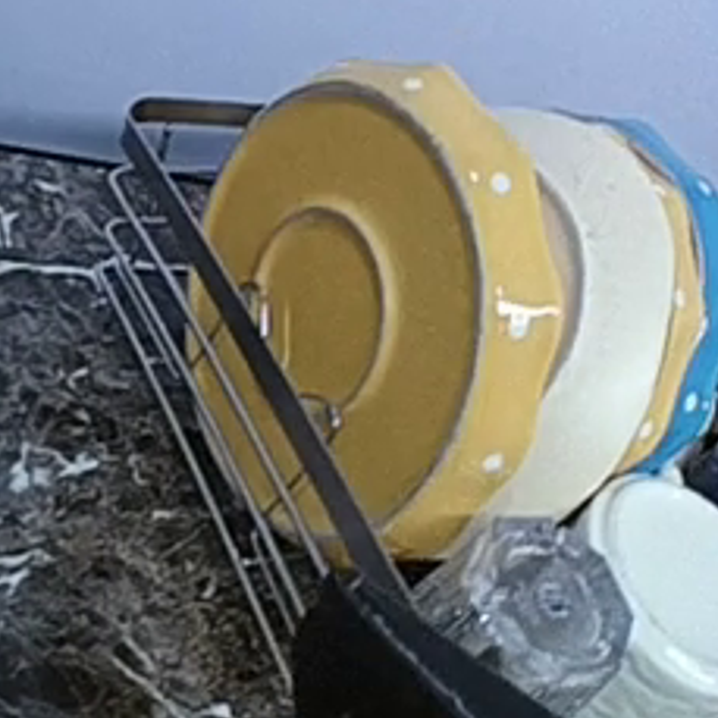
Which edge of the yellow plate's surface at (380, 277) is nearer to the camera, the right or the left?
The right edge
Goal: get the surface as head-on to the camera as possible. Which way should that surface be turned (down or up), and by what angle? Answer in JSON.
{"turn": "up", "degrees": 2}
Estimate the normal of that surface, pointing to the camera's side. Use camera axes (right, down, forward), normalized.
[-0.71, 0.06, -0.71]
